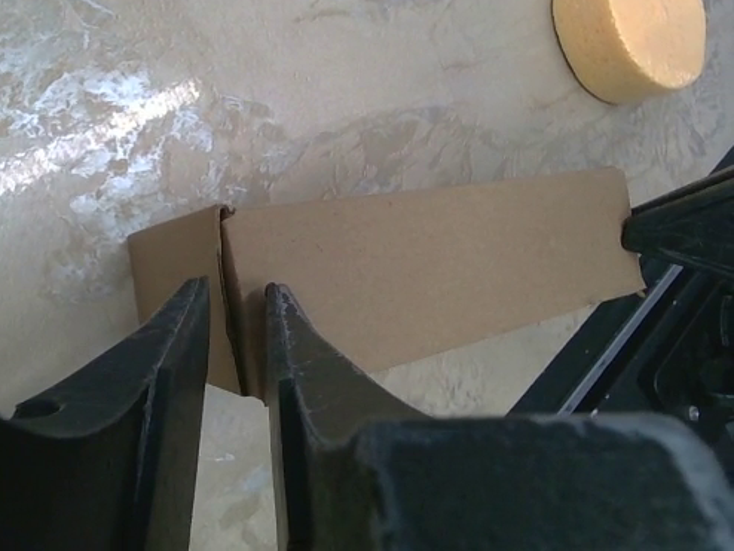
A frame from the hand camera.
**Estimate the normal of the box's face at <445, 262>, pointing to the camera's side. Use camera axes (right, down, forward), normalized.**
x=0.59, y=-0.07, z=-0.80

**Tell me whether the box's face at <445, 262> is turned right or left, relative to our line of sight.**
right

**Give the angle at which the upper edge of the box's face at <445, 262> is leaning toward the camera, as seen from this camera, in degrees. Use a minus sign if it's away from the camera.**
-8

